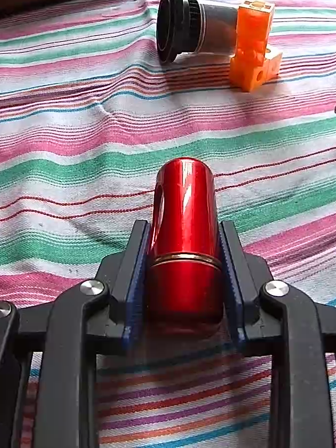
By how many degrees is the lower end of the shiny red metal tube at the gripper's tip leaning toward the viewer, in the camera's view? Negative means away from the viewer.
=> 31
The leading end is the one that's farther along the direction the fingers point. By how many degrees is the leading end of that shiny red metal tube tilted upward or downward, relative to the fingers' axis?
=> 28 deg up
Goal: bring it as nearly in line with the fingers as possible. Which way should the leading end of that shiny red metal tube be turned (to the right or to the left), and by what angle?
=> turn it 3 deg left
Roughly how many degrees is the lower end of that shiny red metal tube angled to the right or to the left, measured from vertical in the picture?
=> 2 deg left
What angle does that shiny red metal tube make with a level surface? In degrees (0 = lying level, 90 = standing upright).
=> 1 deg
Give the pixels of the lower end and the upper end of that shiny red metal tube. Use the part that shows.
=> x=181, y=327 and x=188, y=157
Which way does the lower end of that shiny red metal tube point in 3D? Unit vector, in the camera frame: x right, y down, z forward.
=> (-0.07, 0.85, -0.53)
